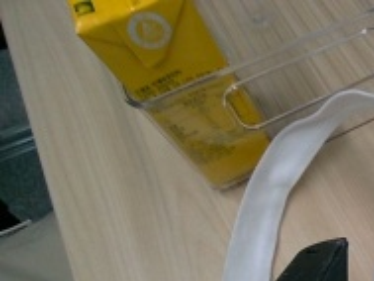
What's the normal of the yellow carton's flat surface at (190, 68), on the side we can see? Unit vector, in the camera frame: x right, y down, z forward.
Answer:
(0.26, 0.64, -0.73)
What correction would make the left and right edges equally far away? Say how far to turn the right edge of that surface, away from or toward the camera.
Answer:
turn it toward the camera by 17°
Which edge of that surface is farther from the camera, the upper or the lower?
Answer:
lower
